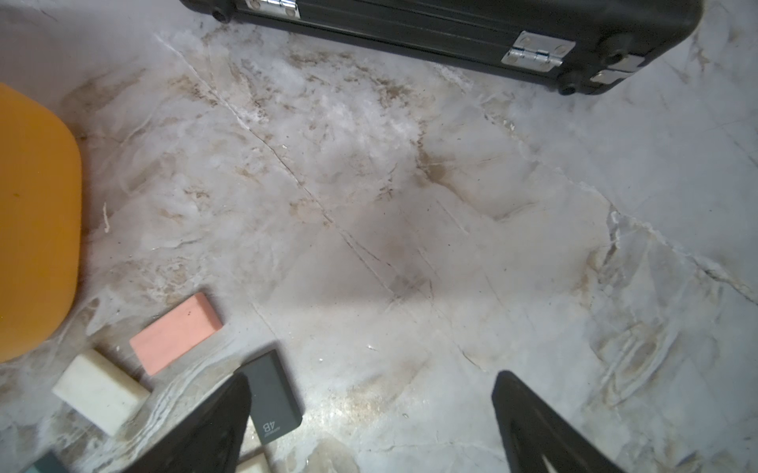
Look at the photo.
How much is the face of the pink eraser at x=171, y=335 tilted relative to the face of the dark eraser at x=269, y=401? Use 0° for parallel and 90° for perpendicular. 2°.
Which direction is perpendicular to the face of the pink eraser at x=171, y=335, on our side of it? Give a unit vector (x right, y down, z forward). (0.08, -0.04, -1.00)
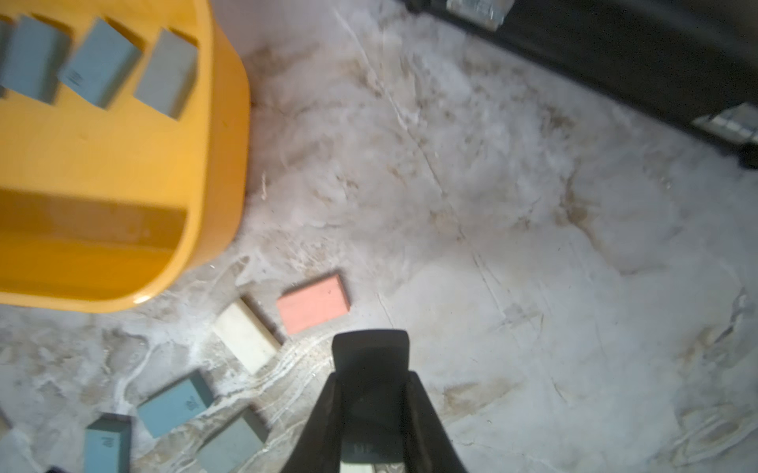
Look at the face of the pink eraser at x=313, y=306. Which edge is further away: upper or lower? The lower edge.
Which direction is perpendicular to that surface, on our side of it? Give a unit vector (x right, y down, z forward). (0.01, 0.10, -1.00)
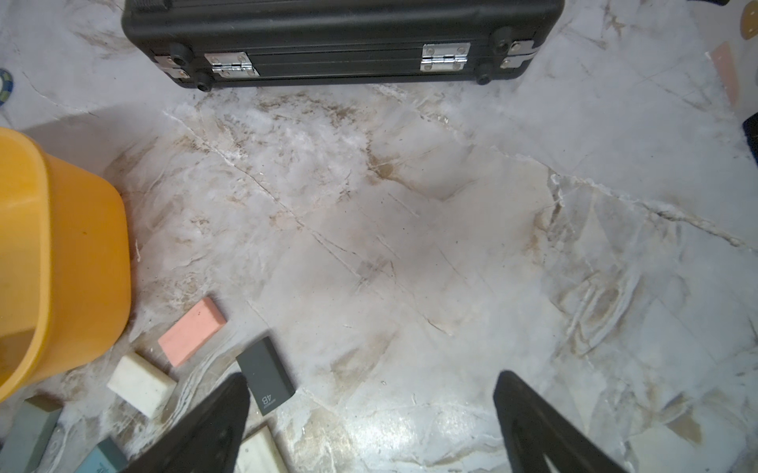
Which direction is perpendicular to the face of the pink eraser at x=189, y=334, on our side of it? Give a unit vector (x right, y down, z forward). (-0.05, -0.12, -0.99)
